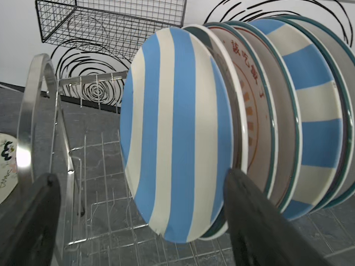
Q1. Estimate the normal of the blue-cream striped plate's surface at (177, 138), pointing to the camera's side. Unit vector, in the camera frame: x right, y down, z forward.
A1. x=-0.80, y=0.05, z=-0.60

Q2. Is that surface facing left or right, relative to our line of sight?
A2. Left

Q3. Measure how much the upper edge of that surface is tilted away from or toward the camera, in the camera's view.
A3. Toward the camera by 5°

